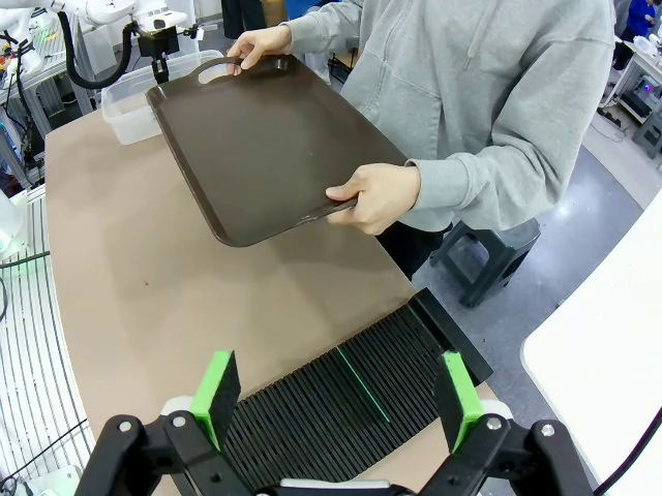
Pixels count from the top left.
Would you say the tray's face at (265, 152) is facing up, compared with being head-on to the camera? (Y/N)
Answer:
Y
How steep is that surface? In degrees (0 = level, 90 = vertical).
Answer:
5°
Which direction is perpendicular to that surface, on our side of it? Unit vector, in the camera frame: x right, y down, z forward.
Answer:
[0.17, -0.56, -0.81]
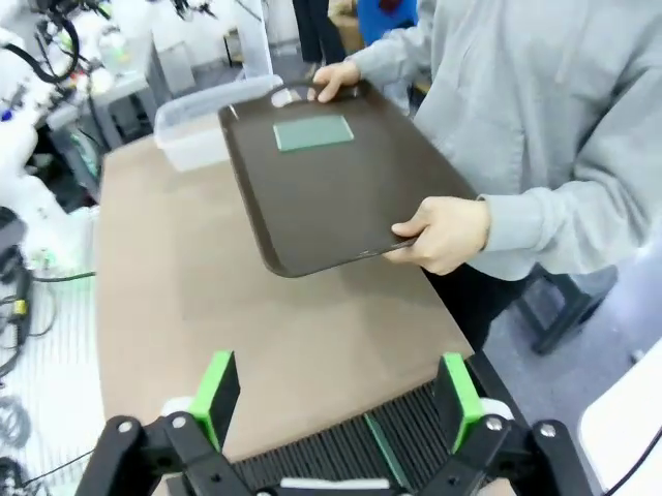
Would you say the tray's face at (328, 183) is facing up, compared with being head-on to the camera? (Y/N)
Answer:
Y
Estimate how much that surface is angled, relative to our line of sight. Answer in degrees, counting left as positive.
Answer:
0
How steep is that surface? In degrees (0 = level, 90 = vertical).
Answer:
3°
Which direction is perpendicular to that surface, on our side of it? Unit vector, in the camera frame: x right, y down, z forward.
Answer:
[0.00, -0.60, -0.80]
